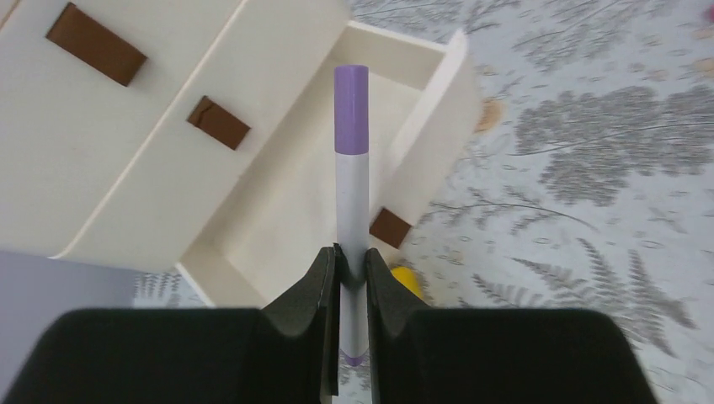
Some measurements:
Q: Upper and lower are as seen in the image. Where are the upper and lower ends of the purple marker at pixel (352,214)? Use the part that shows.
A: (350,65) and (355,365)
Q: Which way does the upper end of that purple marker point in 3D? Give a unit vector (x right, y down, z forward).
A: [-0.02, -0.99, -0.17]
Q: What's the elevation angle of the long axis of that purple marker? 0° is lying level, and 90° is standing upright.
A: 26°
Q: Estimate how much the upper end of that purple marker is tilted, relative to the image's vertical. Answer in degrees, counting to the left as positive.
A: 1
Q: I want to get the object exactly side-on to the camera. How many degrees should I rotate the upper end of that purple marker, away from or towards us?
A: Turn it away from us by 14°
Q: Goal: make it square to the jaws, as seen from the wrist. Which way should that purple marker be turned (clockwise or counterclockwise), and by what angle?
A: Turn it clockwise by 1°
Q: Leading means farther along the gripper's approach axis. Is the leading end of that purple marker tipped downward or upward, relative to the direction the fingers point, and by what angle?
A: Upward by 50°
